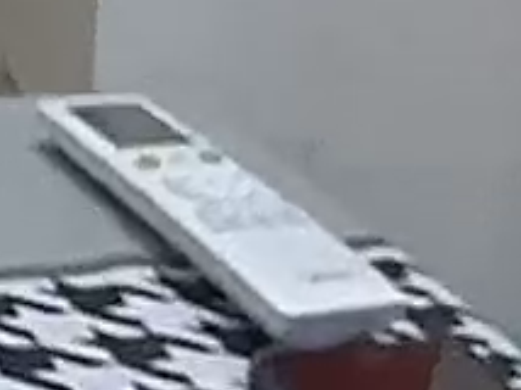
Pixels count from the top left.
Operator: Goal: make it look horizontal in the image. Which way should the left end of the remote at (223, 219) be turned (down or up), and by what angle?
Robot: turn it down by 37 degrees
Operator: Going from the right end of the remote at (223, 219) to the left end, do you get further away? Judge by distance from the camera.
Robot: yep
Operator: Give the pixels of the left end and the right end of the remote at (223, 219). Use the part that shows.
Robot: (44, 90) and (397, 354)
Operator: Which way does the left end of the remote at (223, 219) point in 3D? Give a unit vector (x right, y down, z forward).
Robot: [-0.57, -0.37, 0.74]
